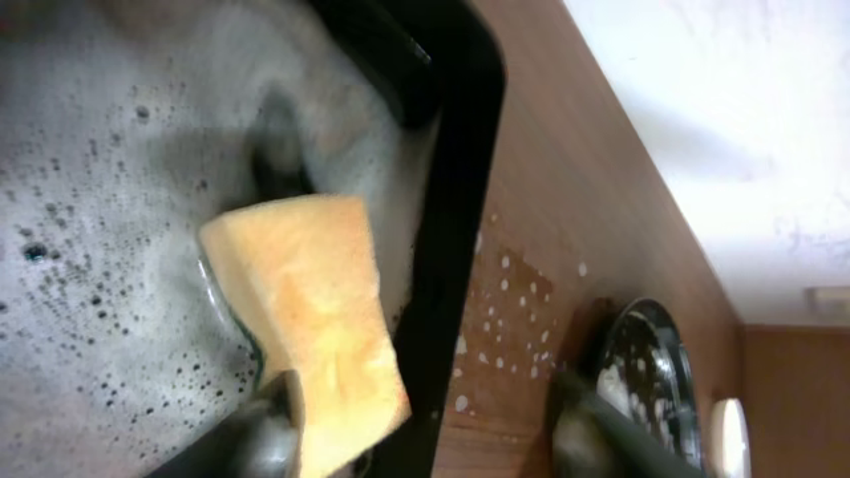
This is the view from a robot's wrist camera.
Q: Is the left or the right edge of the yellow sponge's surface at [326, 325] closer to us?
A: left
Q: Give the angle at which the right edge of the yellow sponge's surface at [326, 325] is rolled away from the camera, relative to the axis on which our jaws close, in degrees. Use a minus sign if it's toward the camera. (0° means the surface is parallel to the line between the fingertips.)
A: 43
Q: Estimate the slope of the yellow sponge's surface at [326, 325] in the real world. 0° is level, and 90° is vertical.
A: 4 degrees
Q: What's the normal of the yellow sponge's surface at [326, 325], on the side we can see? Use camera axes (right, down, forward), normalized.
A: (0.68, -0.13, -0.72)
